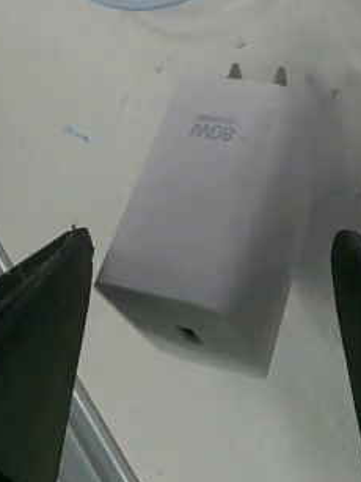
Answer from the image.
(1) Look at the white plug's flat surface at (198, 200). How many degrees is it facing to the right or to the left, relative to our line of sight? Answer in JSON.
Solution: {"direction": "left", "degrees": 22}
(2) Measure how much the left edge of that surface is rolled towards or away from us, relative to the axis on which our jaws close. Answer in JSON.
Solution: {"direction": "away", "degrees": 19}
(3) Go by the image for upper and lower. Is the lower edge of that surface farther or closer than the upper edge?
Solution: closer
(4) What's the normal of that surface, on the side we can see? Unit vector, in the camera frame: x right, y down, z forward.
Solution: (-0.37, -0.36, -0.86)
